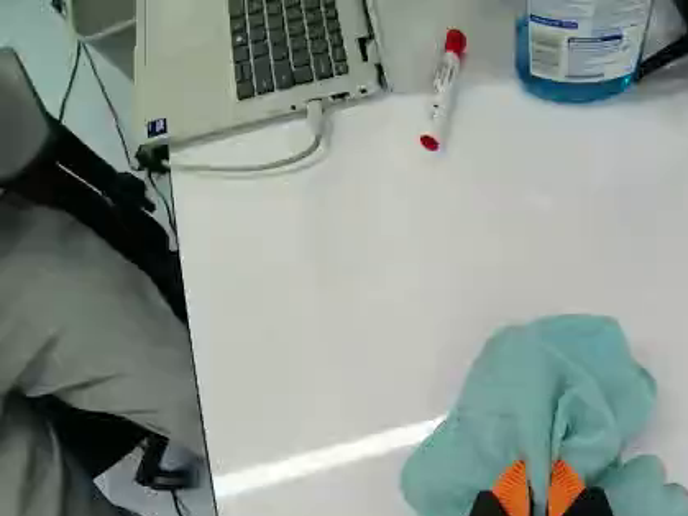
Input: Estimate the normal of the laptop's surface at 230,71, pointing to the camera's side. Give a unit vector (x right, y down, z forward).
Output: (-0.32, -0.46, -0.83)
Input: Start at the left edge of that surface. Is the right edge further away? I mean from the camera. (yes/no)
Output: No.
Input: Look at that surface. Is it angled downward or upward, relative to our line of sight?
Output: Up.
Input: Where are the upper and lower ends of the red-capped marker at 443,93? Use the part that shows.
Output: 458,30 and 430,150
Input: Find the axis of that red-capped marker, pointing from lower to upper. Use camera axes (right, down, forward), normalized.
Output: (0.27, -0.88, 0.40)
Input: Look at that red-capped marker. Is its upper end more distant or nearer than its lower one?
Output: More distant.
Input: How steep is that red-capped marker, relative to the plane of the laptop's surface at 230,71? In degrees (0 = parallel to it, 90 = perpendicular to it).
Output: 1°.
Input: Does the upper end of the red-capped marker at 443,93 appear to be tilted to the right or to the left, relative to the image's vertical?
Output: Right.
